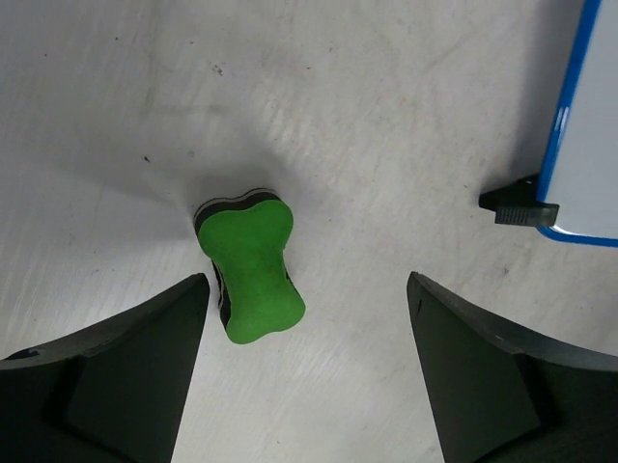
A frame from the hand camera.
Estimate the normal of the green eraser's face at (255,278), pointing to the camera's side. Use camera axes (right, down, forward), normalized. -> [0.39, 0.45, -0.80]
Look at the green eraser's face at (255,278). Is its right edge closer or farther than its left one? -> Farther.
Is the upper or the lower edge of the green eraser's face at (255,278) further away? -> Lower.
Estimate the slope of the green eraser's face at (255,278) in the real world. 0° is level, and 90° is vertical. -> 0 degrees.
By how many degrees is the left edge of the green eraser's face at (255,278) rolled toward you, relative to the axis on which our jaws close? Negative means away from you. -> 23
